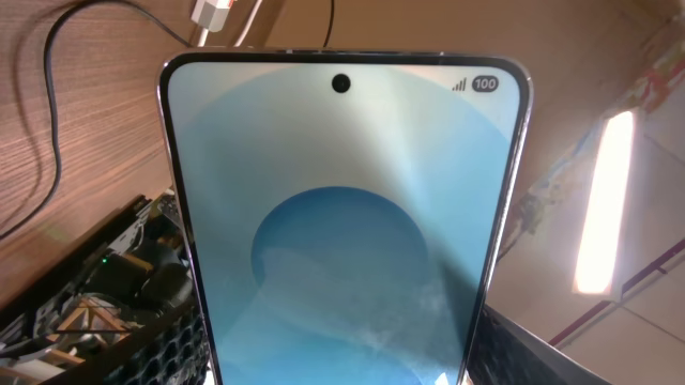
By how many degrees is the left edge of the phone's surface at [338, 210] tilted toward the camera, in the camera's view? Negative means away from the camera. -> -2
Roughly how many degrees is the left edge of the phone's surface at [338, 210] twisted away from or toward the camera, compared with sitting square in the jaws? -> 1° away
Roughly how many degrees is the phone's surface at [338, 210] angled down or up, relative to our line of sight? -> 26° down
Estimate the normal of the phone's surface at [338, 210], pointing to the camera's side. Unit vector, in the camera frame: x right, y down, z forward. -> [-0.02, 0.39, -0.92]
